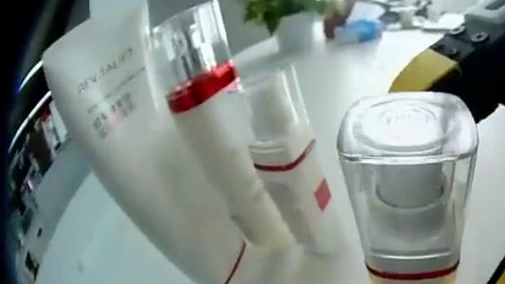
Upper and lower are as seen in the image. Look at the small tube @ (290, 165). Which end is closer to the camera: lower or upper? Upper.
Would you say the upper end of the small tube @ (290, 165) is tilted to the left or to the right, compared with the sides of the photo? Left.
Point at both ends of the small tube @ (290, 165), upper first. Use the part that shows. (262, 73) and (326, 255)
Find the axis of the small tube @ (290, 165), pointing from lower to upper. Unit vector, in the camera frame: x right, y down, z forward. (-0.36, -0.88, -0.32)
